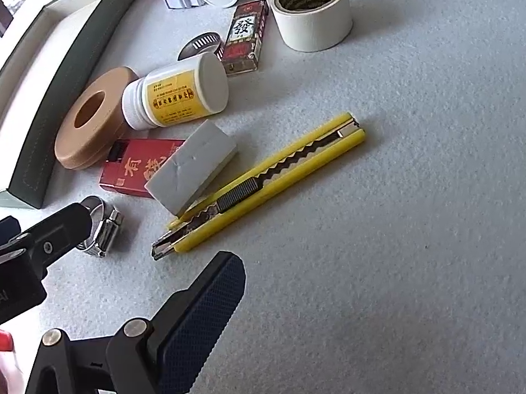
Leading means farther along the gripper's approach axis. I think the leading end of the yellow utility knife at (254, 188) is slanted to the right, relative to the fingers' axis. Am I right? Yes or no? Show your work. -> Ends: right (360, 122); left (152, 256)
Axis, left to right (right, down, forward): (0.84, -0.53, -0.13)
Fingers: (0.33, -0.37, 0.87)
Result: Yes.
